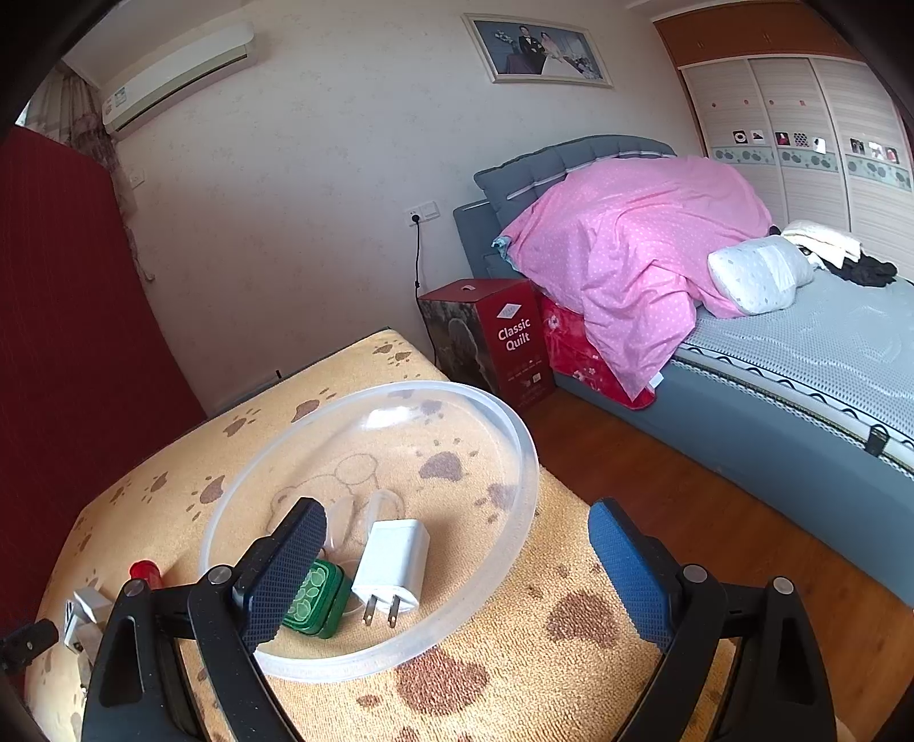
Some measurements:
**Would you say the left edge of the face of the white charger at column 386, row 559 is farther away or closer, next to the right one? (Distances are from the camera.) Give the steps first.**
Normal (right, down, forward): (-0.26, -0.87, -0.42)
Result: Farther away

